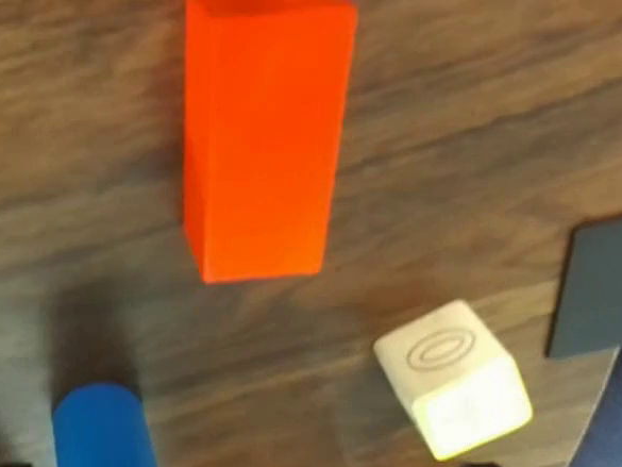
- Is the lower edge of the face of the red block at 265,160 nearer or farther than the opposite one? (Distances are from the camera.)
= Farther
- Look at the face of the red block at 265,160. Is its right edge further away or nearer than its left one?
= Further away
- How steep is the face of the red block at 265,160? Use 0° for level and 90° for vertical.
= 1 degree
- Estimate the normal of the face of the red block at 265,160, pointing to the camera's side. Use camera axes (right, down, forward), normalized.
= (0.30, 0.48, -0.83)
